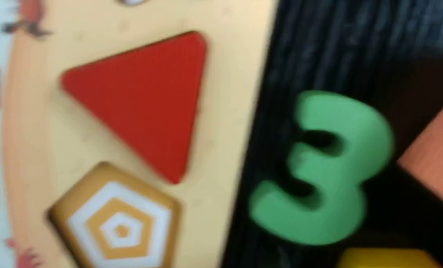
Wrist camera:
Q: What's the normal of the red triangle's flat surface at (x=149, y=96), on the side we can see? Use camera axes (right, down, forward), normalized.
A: [0.00, 0.14, -0.99]
